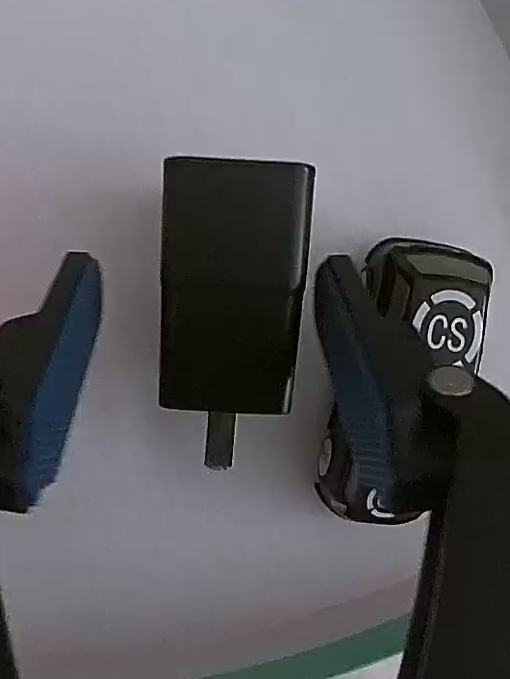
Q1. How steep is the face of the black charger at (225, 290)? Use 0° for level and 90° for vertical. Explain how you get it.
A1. Normal (right, down, forward): x=0.07, y=0.19, z=-0.98
Up: x=0.07, y=0.04, z=-1.00
Result: 9 deg.

